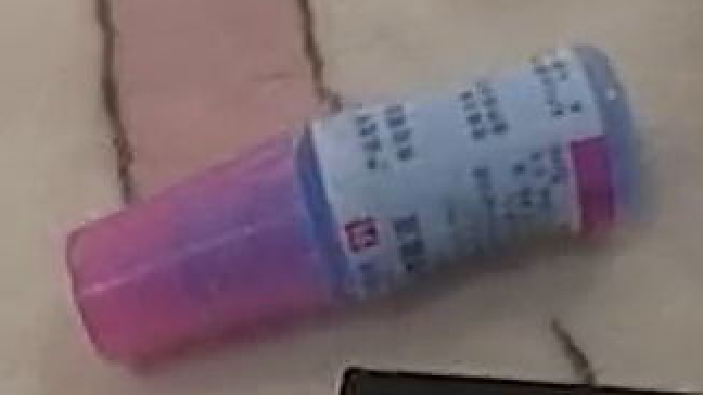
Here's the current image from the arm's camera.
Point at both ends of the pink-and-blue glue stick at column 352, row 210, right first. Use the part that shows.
column 635, row 124 and column 76, row 315
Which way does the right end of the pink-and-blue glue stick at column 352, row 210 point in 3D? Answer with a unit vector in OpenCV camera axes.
[0.95, -0.30, -0.08]
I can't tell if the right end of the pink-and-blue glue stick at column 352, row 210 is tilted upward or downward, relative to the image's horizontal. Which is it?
up
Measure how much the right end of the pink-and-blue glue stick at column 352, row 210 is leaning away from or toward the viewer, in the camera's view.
5 degrees toward
